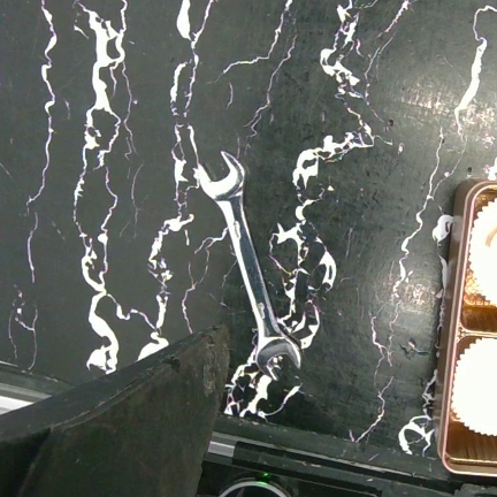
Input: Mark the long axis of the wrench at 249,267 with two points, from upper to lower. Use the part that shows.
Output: 215,153 and 283,376
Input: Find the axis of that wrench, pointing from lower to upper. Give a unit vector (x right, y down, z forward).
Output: (-0.27, -0.96, -0.10)
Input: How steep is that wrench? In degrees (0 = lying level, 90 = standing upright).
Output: 0°
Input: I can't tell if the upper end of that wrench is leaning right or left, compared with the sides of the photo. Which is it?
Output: left
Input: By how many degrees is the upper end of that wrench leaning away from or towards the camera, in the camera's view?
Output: towards the camera by 9°
